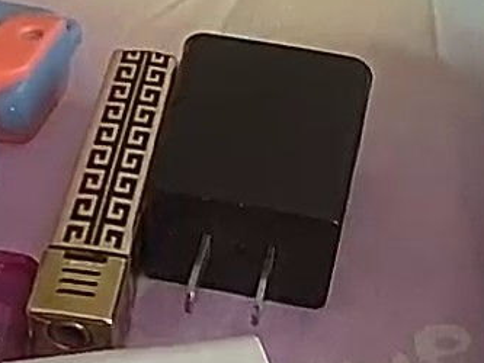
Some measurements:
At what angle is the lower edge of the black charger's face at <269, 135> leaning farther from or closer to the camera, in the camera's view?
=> 47 degrees closer to the camera
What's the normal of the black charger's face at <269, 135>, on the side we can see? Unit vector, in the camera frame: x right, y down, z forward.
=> [0.08, -0.69, -0.72]
